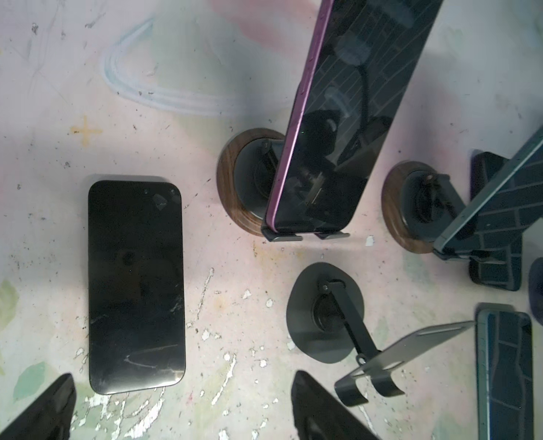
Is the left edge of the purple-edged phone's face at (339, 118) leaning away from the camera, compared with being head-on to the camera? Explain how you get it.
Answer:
Normal (right, down, forward): x=0.53, y=0.40, z=-0.74
Result: No
